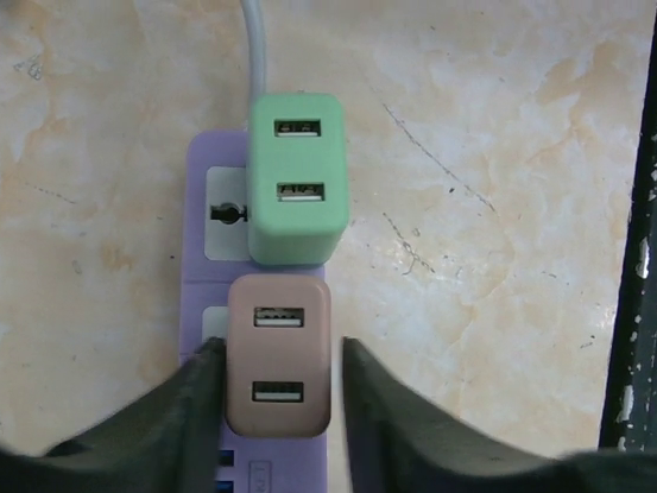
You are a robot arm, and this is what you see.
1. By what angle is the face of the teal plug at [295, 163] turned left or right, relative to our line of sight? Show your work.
Normal (right, down, forward): [0.15, -0.27, -0.95]
Result: 6 degrees right.
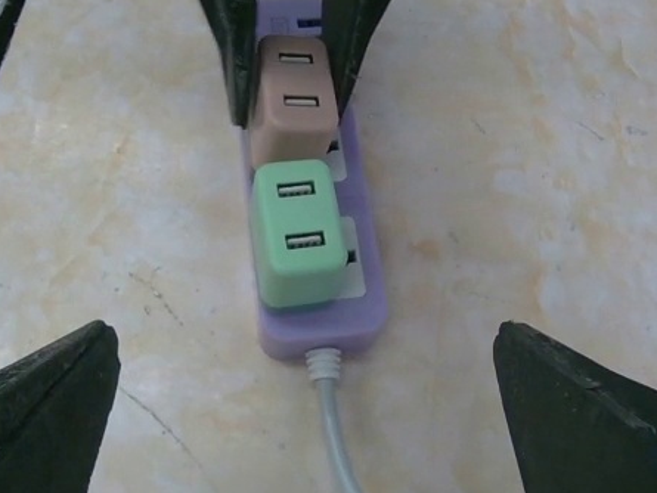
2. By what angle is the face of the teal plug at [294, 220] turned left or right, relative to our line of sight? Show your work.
Normal (right, down, forward): [0.12, -0.32, -0.94]
Result: 4 degrees right.
